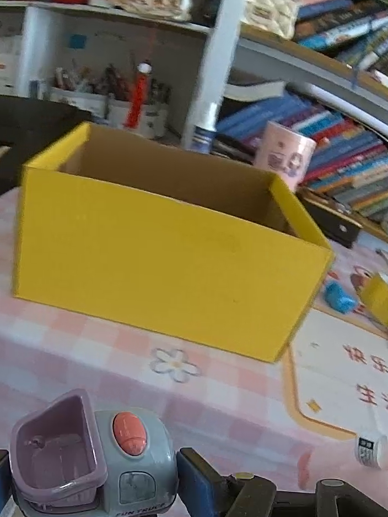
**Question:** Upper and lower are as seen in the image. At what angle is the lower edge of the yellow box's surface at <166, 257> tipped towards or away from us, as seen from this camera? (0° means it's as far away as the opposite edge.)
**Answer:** away from us by 28 degrees

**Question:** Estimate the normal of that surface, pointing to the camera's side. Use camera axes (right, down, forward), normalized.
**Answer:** x=0.00, y=0.47, z=-0.88

